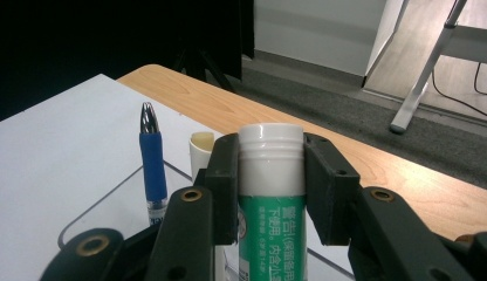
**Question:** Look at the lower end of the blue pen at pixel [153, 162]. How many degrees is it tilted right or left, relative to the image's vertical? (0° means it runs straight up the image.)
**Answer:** 6° right

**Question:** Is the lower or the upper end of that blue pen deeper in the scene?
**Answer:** Lower

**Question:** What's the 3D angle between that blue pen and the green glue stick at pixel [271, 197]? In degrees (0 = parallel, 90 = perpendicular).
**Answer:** 19°

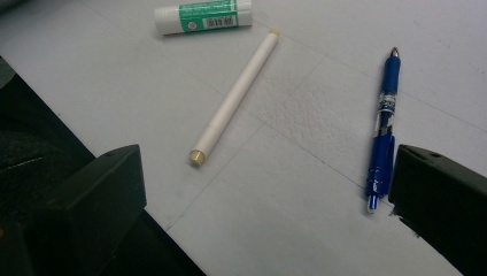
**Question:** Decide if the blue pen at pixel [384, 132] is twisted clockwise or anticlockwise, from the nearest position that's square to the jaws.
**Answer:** Clockwise

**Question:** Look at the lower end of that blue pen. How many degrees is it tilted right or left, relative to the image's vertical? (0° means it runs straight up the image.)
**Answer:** 6° left

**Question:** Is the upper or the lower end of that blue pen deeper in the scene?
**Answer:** Upper

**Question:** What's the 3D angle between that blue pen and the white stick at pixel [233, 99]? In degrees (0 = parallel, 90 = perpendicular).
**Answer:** 9°

